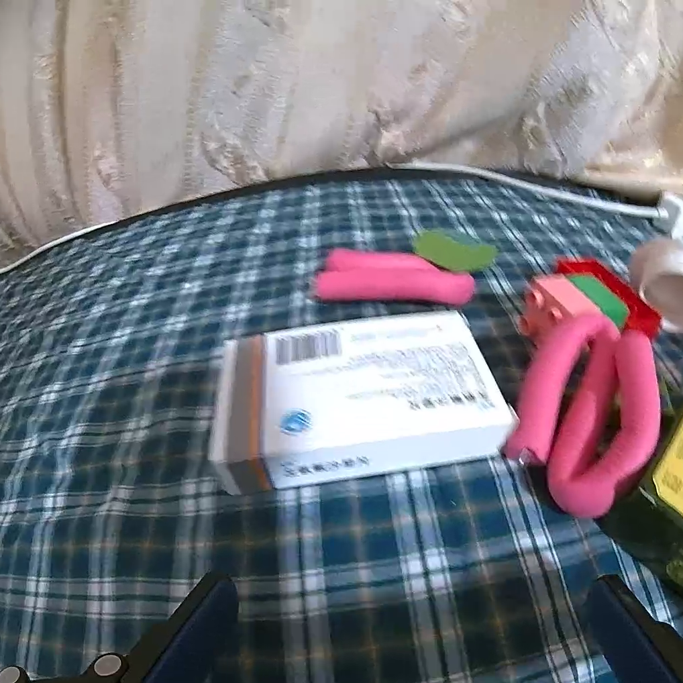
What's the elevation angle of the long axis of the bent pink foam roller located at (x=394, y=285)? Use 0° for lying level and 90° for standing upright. 2 deg
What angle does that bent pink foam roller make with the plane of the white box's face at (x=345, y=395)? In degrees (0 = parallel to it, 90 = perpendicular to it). 1 deg
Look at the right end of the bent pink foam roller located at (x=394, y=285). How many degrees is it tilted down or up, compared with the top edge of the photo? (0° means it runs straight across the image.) 1 deg down
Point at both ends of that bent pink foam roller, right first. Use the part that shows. (x=474, y=288) and (x=314, y=287)
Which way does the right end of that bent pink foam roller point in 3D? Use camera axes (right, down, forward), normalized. [1.00, -0.02, -0.05]
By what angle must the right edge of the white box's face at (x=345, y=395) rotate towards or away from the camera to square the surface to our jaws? Turn it 2 deg towards the camera
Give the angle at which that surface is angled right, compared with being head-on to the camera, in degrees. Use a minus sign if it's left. -5
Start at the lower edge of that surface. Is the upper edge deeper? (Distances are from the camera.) Yes
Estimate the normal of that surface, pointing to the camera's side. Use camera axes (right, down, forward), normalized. [-0.07, -0.77, -0.63]
